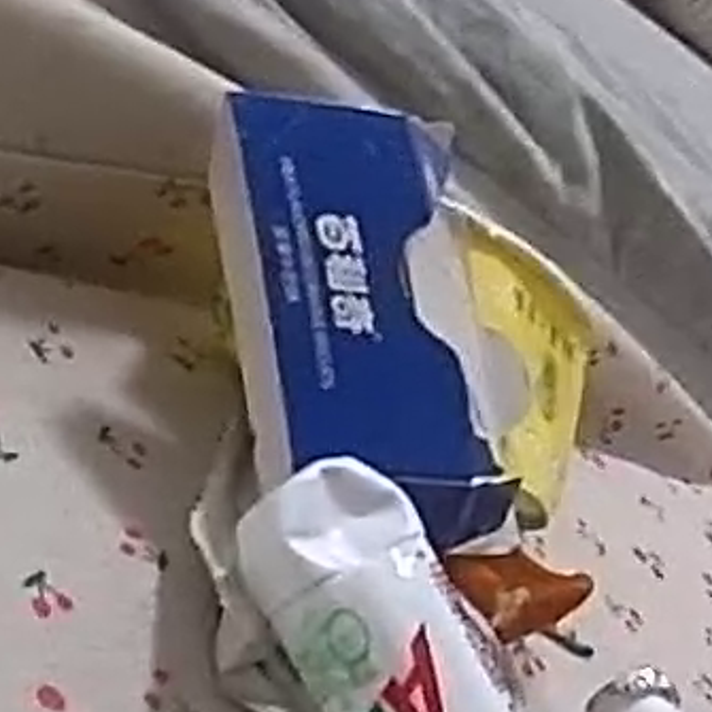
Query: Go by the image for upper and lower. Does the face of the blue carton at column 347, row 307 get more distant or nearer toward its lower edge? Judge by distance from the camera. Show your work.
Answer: Normal (right, down, forward): [0.47, -0.26, -0.85]
Result: nearer
